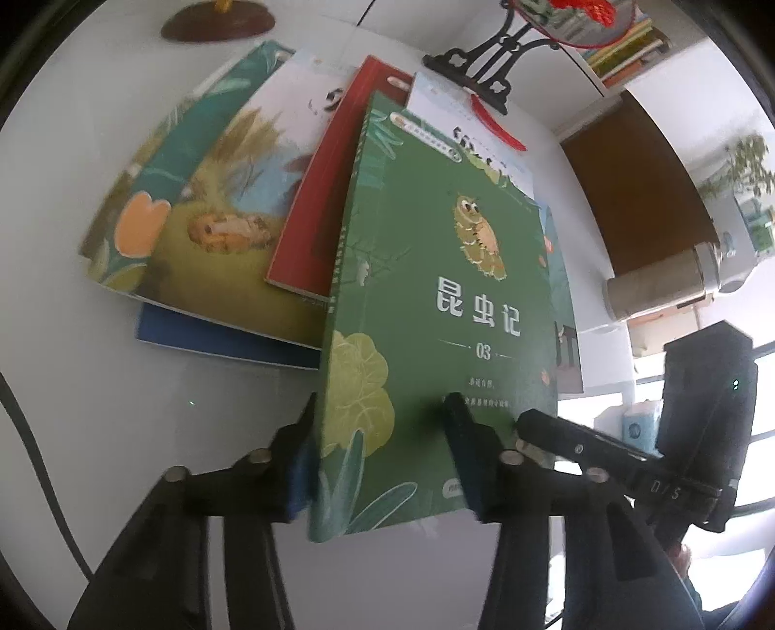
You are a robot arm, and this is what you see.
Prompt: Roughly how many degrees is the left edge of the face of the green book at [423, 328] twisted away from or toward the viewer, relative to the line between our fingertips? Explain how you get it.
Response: Normal (right, down, forward): (0.55, -0.21, -0.81)
Line between the fingertips: (1.00, 0.01, 0.02)
Result: toward the viewer by 32 deg

